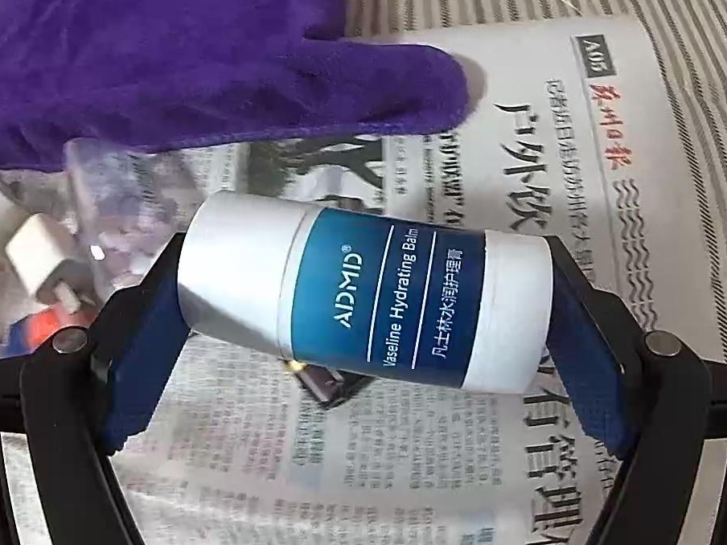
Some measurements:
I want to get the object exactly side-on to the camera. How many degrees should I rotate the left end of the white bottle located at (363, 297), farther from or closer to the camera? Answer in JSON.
{"turn": "closer", "degrees": 5}
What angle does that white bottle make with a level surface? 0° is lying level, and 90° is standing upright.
5 degrees
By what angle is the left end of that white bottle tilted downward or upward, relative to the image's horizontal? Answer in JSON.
{"direction": "up", "degrees": 12}
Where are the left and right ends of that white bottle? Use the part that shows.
(182, 249) and (548, 328)
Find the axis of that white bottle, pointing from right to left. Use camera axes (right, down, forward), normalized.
x=-0.97, y=-0.21, z=0.09
